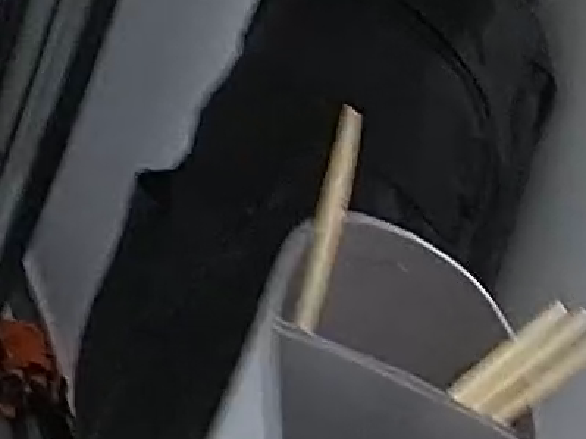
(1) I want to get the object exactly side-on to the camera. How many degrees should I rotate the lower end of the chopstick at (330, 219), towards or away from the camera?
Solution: Turn it 5° away from the camera
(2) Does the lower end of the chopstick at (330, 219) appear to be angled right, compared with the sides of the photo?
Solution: No
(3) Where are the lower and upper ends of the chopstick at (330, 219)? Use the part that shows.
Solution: (301, 330) and (354, 107)
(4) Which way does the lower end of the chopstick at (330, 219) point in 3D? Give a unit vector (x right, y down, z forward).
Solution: x=-0.29, y=0.95, z=-0.07
